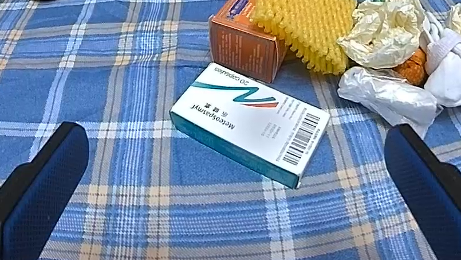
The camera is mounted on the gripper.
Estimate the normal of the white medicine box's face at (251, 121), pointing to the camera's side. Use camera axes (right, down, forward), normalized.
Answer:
(0.00, -0.53, -0.85)
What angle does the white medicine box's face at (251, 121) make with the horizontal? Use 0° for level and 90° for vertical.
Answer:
2°
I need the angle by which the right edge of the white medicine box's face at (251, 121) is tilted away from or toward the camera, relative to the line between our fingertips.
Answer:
0°
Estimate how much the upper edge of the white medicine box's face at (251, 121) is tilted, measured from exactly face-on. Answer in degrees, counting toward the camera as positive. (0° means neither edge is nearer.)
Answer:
-33
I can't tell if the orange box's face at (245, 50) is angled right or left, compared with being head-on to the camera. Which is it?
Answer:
left
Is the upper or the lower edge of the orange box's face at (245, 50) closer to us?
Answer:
upper
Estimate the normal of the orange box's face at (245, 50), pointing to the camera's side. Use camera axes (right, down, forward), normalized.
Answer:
(-0.42, 0.75, -0.50)
